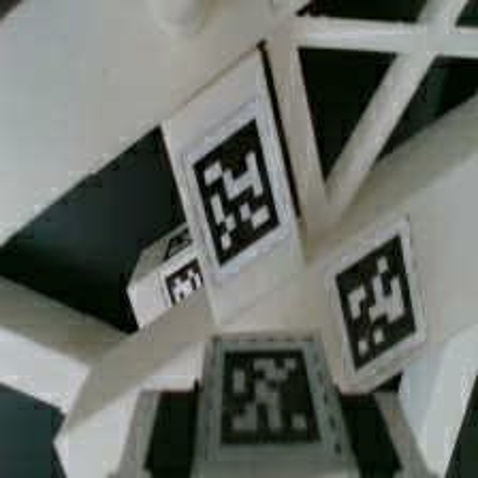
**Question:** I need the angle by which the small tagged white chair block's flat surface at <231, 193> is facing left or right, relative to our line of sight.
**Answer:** 1° left

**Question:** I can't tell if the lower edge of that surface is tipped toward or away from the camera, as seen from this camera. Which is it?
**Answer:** away

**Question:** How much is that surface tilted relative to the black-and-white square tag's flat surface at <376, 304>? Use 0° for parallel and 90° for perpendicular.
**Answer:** 2°

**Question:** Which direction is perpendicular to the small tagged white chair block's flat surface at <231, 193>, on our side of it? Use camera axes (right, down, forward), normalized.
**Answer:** (0.00, 0.24, -0.97)

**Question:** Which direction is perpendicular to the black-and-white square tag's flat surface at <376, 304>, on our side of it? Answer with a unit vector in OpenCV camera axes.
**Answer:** (0.00, 0.27, -0.96)

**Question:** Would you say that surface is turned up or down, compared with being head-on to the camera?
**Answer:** down

